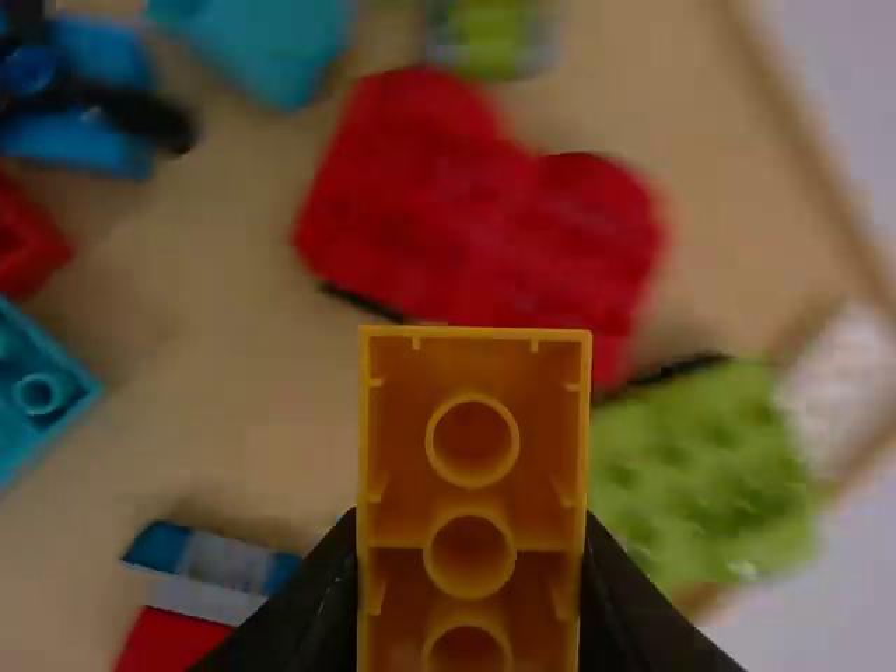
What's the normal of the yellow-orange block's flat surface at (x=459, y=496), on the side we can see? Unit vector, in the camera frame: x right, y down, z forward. [-0.01, -0.04, -1.00]
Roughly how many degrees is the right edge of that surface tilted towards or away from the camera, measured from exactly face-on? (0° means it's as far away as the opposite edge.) 1 degree away from the camera
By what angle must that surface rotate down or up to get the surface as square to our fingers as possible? turn it 28 degrees down
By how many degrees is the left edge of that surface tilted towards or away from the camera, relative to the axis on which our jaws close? 1 degree towards the camera
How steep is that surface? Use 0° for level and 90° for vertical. 11 degrees
